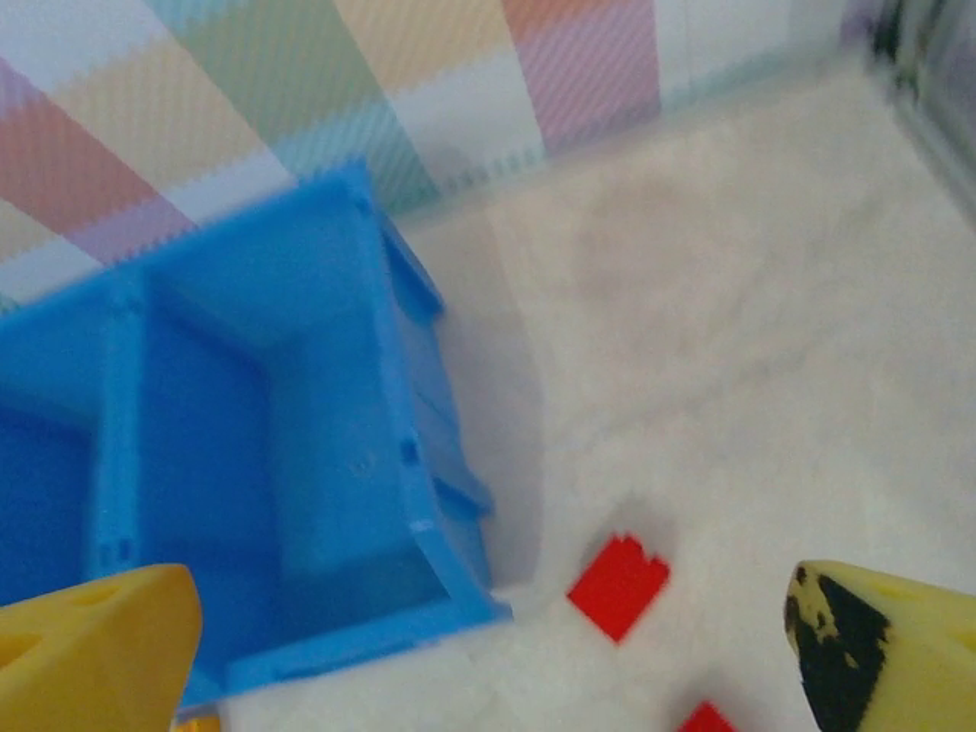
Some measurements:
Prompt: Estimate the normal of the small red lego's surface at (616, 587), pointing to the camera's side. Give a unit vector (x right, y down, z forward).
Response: [-0.26, -0.36, -0.90]

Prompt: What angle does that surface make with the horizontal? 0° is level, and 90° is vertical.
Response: 2°

